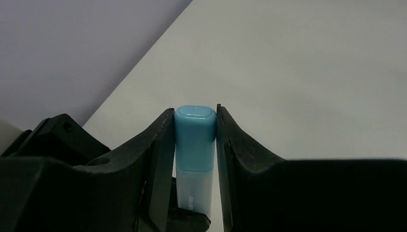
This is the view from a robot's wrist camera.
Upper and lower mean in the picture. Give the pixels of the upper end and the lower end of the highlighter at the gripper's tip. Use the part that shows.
195,105 and 194,217
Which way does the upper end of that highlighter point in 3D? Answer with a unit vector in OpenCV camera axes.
x=0.03, y=-0.77, z=-0.64
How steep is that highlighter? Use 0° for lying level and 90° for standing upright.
53 degrees.
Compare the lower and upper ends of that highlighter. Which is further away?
The lower end.
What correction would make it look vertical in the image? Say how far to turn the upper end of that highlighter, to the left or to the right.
Turn it 1 degree to the left.
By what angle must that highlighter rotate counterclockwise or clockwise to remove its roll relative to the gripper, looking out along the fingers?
Turn it 3 degrees counterclockwise.
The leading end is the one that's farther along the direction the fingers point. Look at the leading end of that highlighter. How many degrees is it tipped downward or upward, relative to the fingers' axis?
72 degrees upward.
